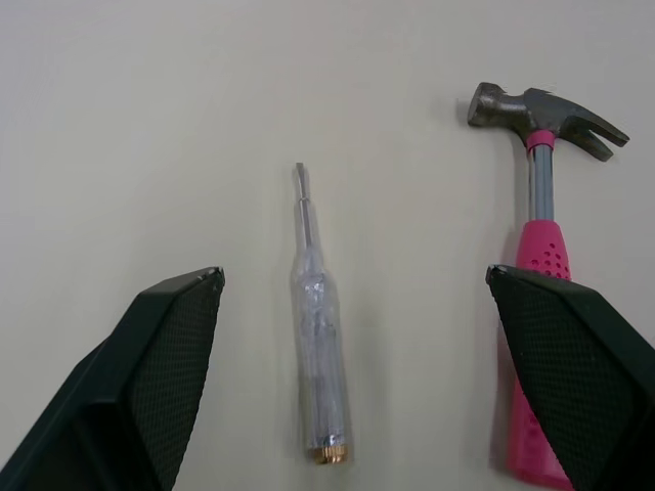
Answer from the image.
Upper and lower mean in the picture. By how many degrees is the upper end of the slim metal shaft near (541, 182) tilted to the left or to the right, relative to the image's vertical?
left by 1 deg
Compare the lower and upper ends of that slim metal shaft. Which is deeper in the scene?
upper
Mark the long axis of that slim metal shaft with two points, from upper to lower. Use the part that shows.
(540, 145) and (541, 219)
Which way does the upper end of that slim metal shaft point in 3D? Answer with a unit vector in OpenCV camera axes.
[0.25, -0.84, 0.48]
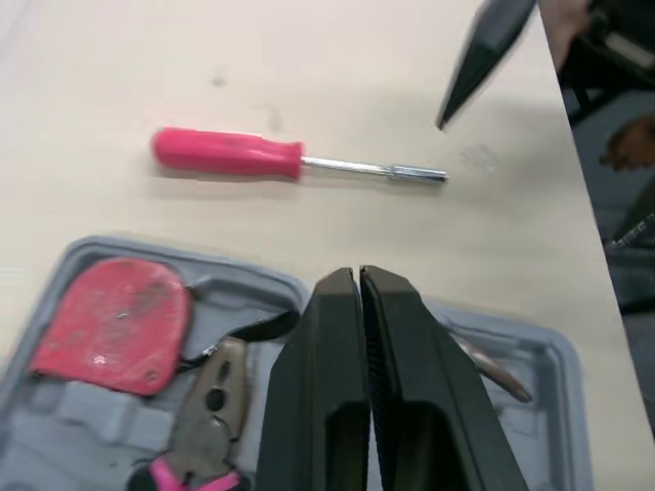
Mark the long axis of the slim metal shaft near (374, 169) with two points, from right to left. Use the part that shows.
(447, 177) and (302, 161)
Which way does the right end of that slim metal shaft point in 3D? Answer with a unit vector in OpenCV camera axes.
[0.99, 0.11, -0.01]
